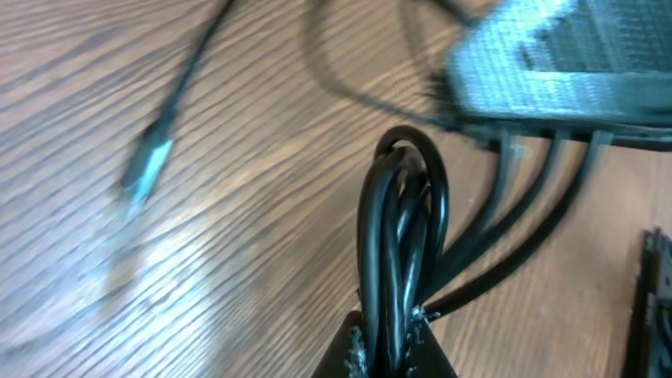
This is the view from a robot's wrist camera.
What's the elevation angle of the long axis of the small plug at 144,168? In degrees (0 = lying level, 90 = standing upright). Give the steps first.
Ends: upper 163,124; lower 126,213
Axis, lower to upper (right, down, forward): x=0.11, y=-0.86, z=0.49
Up: x=0.41, y=-0.41, z=-0.81
Result: 0°.
